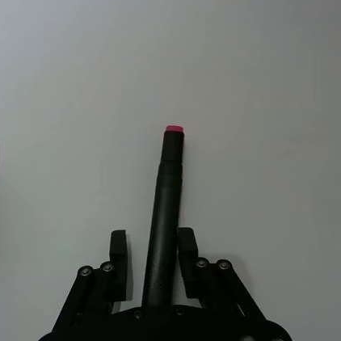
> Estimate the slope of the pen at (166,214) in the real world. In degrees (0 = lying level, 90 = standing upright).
3°
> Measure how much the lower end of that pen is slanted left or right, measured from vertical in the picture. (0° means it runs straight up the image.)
left by 6°
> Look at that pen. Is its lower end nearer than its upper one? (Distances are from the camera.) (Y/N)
Y
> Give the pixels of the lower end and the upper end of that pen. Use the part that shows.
(156,312) and (174,125)
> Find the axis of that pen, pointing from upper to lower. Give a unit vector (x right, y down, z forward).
(-0.09, 0.90, -0.43)
